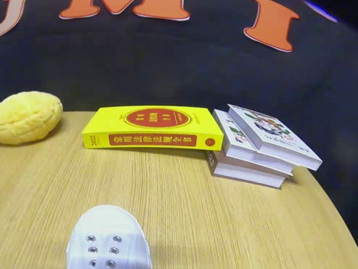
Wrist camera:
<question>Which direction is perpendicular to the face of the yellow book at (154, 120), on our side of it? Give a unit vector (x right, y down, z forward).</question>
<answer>[0.08, -0.89, -0.45]</answer>
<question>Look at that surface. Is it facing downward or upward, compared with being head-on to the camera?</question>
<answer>up</answer>
